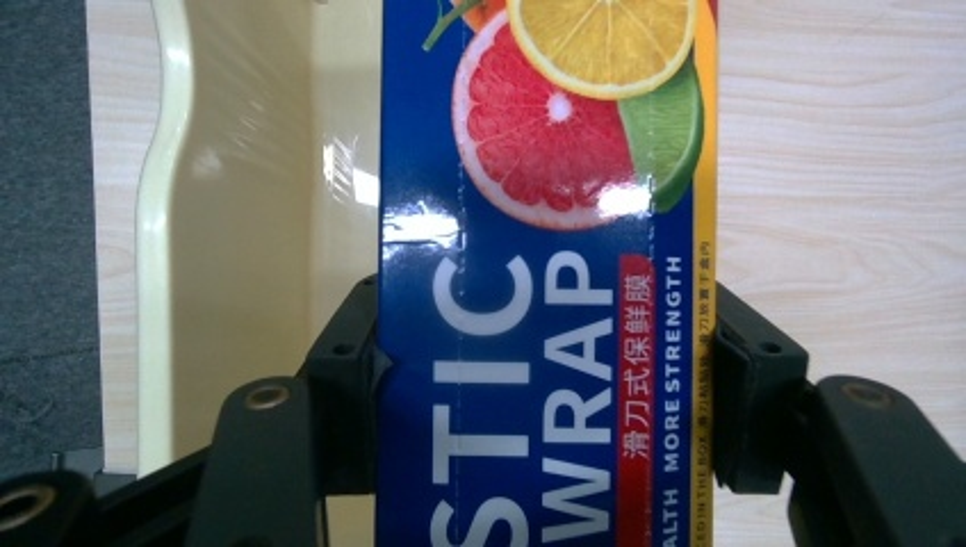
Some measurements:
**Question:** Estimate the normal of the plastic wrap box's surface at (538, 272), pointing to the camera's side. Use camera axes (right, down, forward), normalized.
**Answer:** x=0.02, y=-0.02, z=-1.00

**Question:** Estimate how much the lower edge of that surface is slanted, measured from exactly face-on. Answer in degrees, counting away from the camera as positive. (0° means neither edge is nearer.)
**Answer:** -2

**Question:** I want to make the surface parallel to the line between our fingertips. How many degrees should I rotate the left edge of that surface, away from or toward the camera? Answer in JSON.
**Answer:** {"turn": "away", "degrees": 1}

